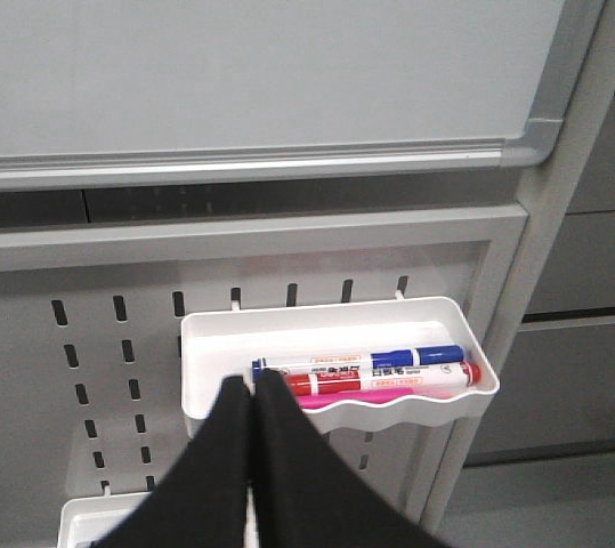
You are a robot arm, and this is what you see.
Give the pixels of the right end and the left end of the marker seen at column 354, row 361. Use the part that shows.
column 464, row 353 and column 252, row 369
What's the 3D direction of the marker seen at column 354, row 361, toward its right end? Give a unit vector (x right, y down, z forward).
x=0.99, y=-0.07, z=0.15
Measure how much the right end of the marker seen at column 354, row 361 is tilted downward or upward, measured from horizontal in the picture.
Upward by 4°.
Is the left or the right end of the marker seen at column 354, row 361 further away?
The right end.
